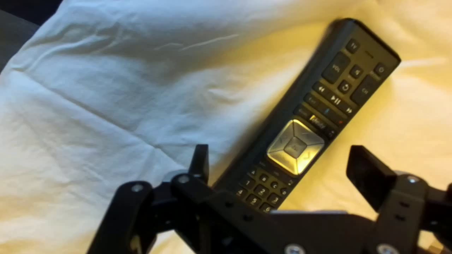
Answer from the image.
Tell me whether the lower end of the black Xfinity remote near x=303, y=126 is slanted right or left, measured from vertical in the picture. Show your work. Ends: lower x=239, y=209; upper x=376, y=31
Result: Left.
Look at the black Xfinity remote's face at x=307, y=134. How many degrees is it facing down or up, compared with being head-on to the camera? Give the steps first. Normal (right, down, forward): x=0.06, y=0.17, z=-0.98
Result: 12° down.
